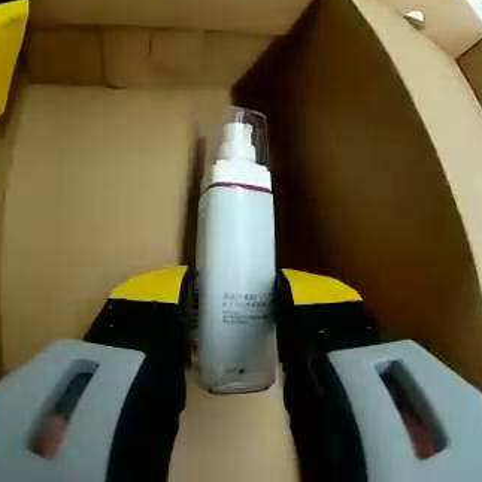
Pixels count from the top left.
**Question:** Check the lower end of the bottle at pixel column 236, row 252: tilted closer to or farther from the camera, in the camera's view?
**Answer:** closer to the camera

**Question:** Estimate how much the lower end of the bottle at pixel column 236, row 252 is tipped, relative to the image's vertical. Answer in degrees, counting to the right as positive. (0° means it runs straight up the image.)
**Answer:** -2

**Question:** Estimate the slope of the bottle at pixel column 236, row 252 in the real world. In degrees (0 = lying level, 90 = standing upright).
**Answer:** 1°

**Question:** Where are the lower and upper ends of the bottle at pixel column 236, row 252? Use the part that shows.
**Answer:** column 229, row 393 and column 241, row 108

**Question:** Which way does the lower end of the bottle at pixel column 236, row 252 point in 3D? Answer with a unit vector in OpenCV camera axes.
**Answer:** (-0.03, 0.97, -0.26)

